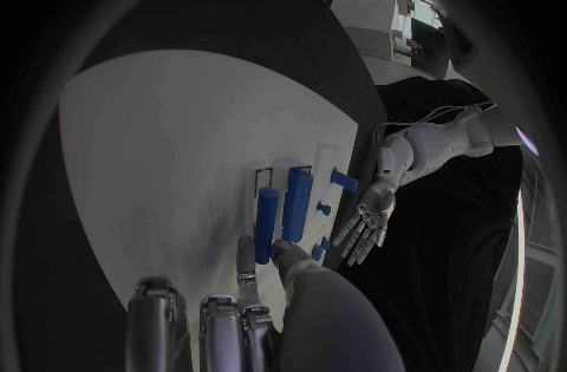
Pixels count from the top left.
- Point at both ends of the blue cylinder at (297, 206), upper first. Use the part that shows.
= (303, 170) and (290, 241)
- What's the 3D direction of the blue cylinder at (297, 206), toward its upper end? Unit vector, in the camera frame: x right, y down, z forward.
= x=0.17, y=-0.95, z=-0.26
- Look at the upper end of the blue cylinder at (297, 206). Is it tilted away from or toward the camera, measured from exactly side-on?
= toward the camera
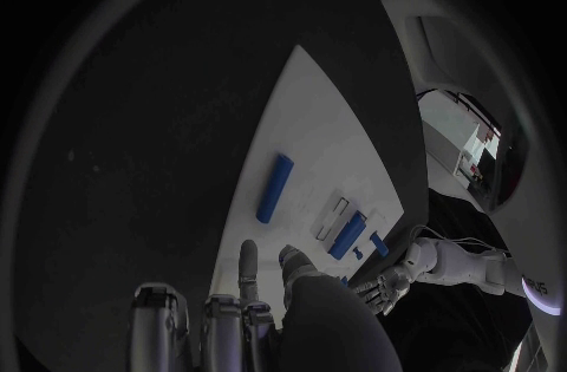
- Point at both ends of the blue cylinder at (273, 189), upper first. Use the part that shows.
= (286, 157) and (261, 221)
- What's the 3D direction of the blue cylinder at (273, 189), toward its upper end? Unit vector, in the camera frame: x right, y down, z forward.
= x=0.44, y=-0.86, z=-0.27
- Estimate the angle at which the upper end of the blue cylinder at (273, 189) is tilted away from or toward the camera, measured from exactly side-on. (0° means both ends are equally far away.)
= toward the camera by 18°
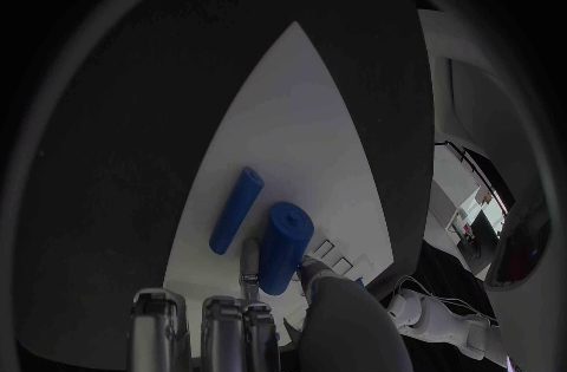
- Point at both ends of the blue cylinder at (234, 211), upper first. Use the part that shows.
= (255, 172) and (214, 251)
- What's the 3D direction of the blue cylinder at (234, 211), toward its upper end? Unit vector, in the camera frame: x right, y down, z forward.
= x=0.63, y=-0.75, z=-0.21
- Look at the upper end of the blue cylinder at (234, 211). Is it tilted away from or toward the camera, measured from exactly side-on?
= toward the camera
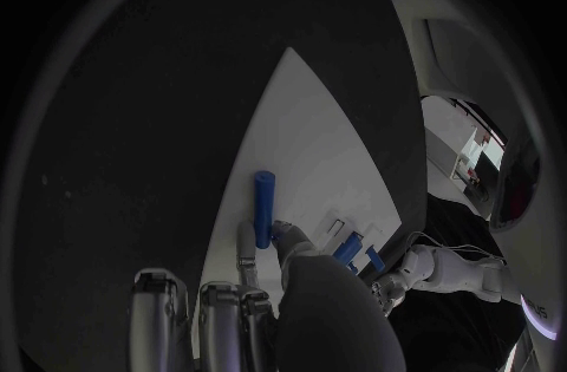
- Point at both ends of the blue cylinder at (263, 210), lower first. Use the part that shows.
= (262, 248) and (265, 171)
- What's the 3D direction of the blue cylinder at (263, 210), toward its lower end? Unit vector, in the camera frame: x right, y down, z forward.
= x=-0.12, y=0.84, z=0.53
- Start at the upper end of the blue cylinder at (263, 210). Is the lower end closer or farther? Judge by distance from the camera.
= farther
